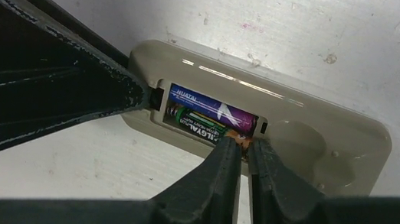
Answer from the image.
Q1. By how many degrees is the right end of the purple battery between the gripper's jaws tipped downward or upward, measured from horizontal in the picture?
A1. down by 24 deg

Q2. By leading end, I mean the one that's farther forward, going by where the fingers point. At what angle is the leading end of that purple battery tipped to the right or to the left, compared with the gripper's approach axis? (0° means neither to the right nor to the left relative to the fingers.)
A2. left by 67 deg

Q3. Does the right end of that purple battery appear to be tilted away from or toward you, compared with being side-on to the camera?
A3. toward

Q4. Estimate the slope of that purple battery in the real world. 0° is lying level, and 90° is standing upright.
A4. 0 deg

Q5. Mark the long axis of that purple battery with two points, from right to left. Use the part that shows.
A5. [254, 127] and [169, 90]

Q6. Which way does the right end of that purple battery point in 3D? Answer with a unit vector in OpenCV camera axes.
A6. (0.88, 0.39, -0.27)

